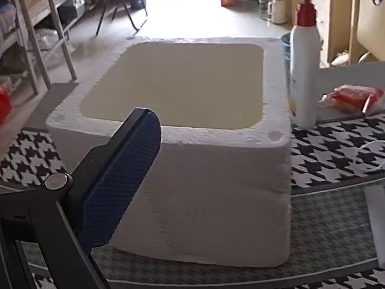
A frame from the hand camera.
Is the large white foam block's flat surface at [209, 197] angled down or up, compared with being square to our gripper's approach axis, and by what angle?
3° down
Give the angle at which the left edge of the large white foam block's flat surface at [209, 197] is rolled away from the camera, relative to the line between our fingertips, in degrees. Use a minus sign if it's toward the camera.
-4
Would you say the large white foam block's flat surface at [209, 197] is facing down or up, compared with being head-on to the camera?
down
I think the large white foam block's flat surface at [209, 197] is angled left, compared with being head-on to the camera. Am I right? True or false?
true
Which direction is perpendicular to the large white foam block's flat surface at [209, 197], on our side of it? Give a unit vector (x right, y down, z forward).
[-0.19, 0.65, -0.73]
